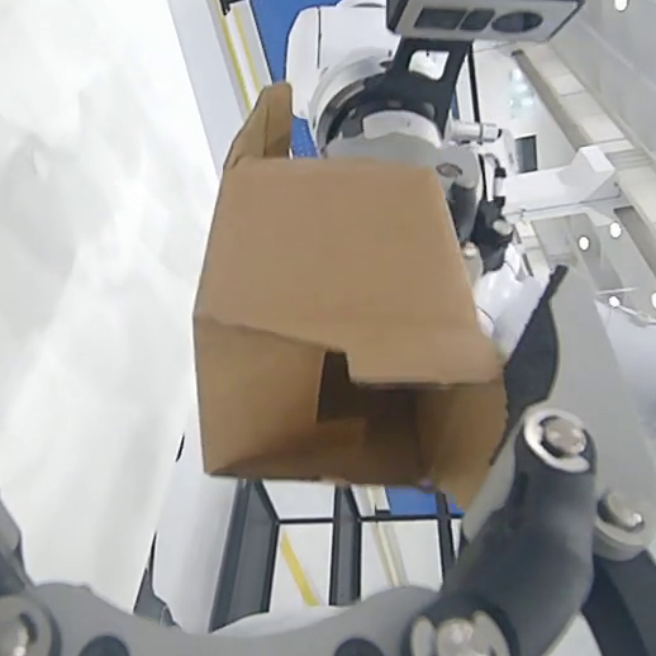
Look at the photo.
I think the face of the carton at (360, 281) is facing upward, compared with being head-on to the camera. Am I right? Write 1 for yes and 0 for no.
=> 1
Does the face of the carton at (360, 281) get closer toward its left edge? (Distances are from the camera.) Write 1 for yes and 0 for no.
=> 1
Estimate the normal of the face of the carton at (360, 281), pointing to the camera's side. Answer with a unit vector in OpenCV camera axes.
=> (0.10, -0.66, -0.74)
